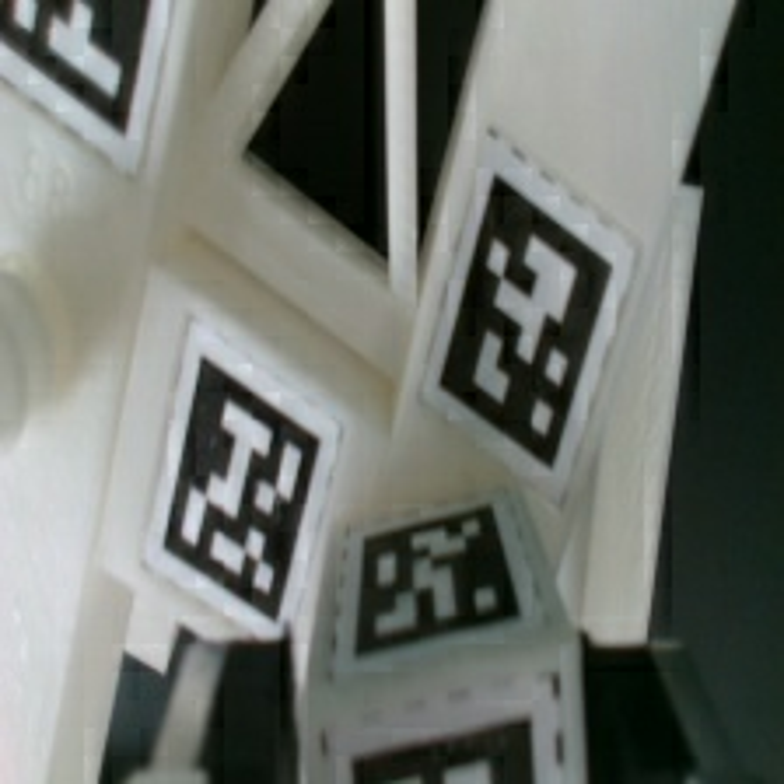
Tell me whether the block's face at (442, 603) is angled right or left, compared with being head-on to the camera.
left
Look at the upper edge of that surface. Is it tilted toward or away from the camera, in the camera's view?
away
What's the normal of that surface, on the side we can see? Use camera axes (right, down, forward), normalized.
(-0.15, -0.96, -0.23)
